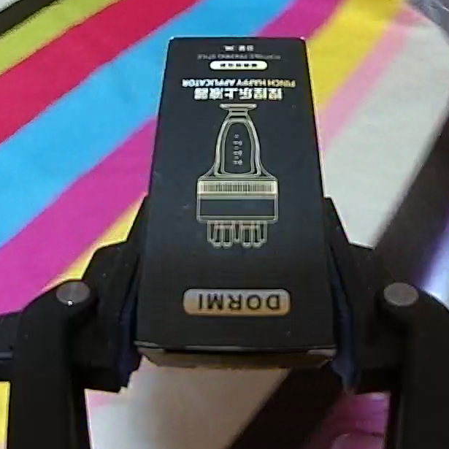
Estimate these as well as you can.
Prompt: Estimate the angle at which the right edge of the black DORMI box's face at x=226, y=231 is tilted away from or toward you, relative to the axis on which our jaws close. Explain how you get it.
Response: Normal (right, down, forward): (-0.02, -0.32, -0.95)
Line between the fingertips: (1.00, 0.01, -0.01)
Result: toward me by 1°

